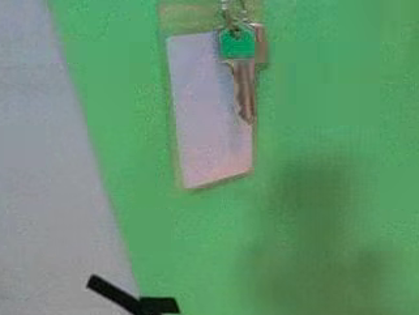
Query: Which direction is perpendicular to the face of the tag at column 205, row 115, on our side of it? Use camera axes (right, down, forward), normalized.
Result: (0.44, 0.23, -0.87)
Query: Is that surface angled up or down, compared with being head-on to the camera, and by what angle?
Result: down by 11 degrees
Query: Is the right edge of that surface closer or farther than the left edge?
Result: farther
